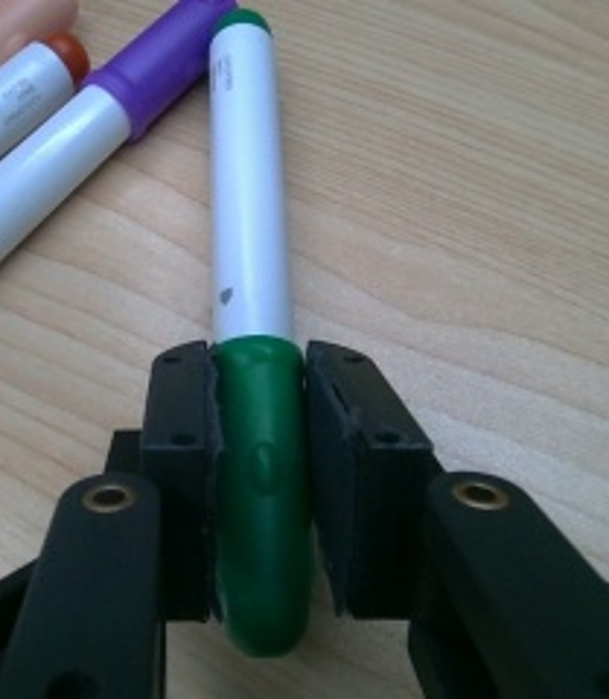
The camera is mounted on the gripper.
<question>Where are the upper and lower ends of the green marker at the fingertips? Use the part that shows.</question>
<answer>(x=243, y=9) and (x=270, y=653)</answer>
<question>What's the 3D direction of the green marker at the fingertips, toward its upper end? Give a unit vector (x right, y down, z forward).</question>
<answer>(-0.07, -0.89, 0.45)</answer>
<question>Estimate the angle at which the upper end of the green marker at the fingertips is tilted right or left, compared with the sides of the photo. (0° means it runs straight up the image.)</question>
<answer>left by 2°</answer>
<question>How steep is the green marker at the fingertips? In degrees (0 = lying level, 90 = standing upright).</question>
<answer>0°</answer>
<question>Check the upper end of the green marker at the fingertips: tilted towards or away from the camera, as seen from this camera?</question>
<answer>away from the camera</answer>
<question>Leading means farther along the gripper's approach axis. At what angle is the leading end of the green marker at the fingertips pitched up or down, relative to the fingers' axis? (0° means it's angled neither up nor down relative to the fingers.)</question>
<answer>up by 45°</answer>
